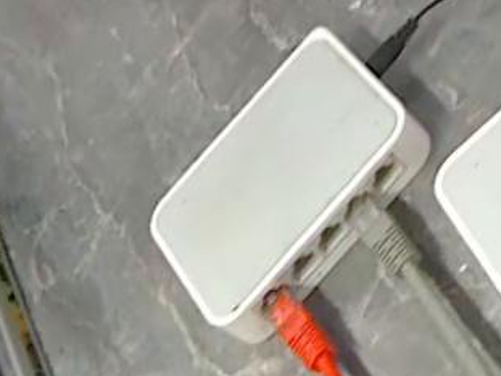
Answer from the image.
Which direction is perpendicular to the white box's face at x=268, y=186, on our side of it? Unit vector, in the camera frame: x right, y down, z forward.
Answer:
[-0.56, -0.41, -0.72]
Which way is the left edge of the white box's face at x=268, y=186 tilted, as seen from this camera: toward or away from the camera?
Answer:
Away from the camera
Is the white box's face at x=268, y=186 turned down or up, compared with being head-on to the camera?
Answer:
Up
